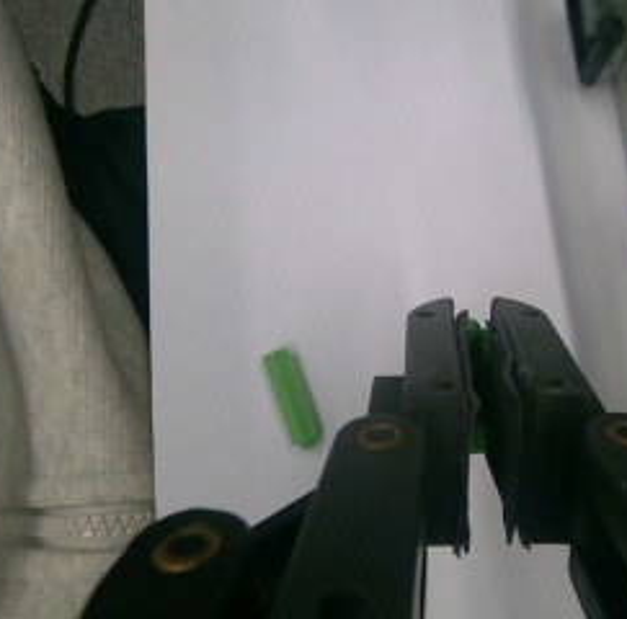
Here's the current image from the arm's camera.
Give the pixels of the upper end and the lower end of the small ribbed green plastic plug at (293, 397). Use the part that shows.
(276, 350) and (309, 445)
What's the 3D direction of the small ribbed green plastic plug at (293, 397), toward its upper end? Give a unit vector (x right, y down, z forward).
(-0.33, -0.91, 0.24)
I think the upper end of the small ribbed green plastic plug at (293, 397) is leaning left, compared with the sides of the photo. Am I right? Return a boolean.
true
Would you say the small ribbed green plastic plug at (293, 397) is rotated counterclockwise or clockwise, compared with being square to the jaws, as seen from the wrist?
counterclockwise
